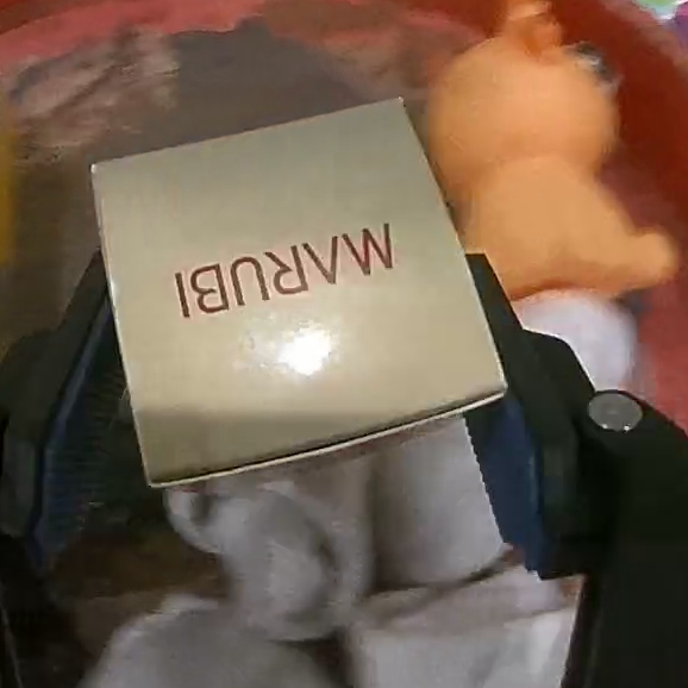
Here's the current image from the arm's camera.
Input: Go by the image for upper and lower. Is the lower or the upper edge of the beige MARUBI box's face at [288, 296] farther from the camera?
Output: Upper.
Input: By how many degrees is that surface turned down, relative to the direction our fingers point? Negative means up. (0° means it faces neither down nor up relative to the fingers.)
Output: -45
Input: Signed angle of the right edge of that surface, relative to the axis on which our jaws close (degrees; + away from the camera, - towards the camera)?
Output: 1
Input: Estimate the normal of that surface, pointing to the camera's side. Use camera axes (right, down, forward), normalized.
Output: (0.11, -0.17, -0.98)
